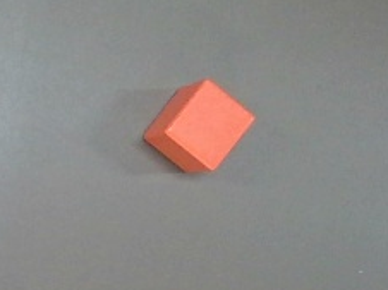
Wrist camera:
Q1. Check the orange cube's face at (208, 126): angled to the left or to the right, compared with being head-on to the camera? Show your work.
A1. Normal (right, down, forward): [0.39, -0.02, -0.92]
Result: to the right

